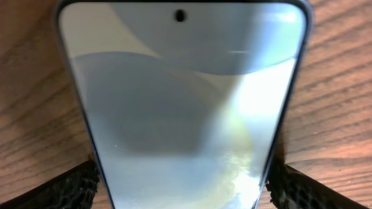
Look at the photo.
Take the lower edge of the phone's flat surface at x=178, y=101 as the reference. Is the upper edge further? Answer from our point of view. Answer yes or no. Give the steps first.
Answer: Normal (right, down, forward): x=-0.01, y=0.49, z=-0.87
Result: No
